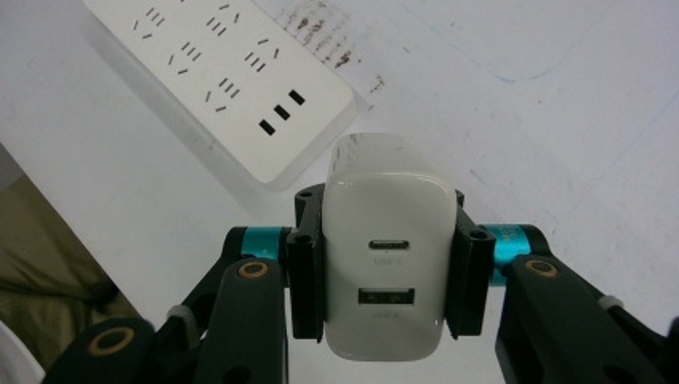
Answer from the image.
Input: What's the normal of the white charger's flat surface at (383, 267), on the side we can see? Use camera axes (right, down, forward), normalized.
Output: x=-0.02, y=0.30, z=-0.95
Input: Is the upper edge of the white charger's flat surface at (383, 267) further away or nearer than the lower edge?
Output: Nearer.
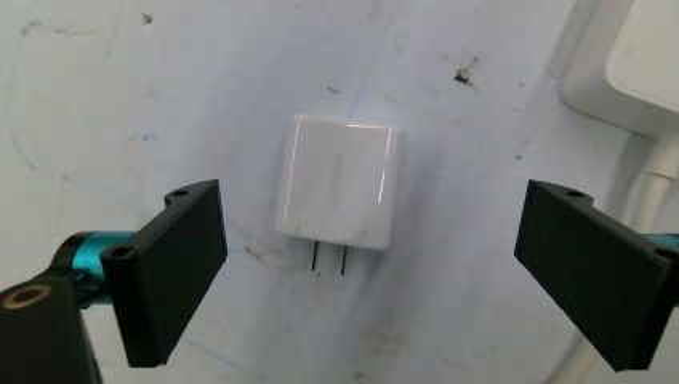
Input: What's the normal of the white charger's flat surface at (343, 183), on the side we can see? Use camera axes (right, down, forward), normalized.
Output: x=-0.11, y=0.01, z=-0.99
